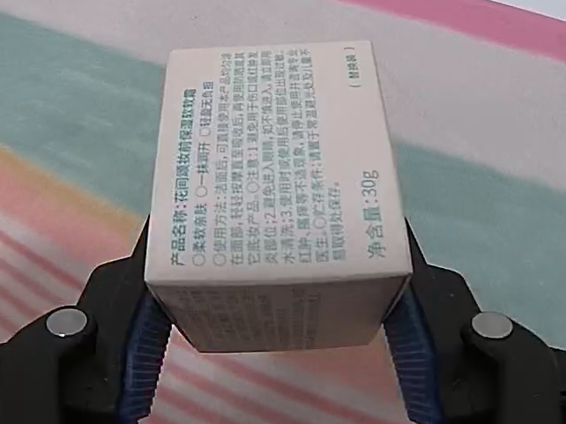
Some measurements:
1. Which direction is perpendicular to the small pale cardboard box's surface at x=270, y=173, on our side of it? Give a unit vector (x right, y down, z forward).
(-0.04, -0.39, -0.92)
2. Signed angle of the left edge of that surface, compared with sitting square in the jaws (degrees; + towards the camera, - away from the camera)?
-4
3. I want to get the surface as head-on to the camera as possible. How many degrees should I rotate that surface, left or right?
turn it right by 4 deg
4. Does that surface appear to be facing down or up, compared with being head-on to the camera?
up
